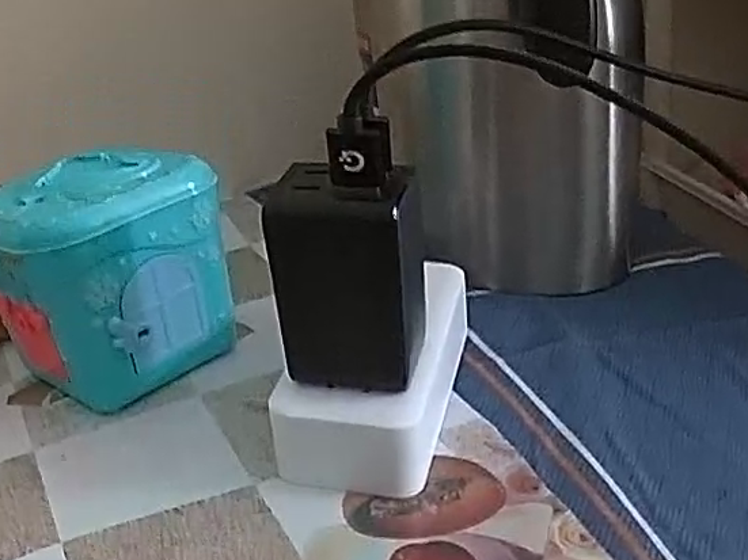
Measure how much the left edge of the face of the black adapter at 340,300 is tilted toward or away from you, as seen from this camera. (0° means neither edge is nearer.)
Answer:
away by 12°
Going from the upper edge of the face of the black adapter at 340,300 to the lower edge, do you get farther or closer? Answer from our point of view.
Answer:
farther
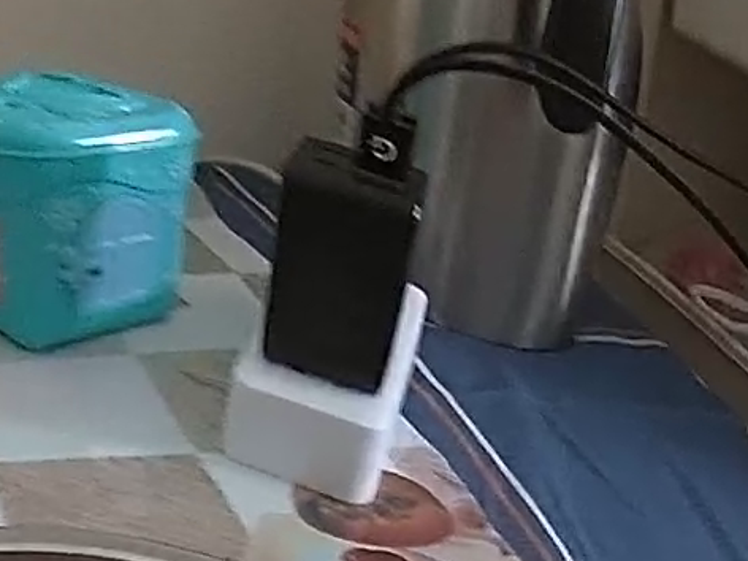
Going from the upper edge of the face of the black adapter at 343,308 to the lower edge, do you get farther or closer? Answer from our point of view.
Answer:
farther
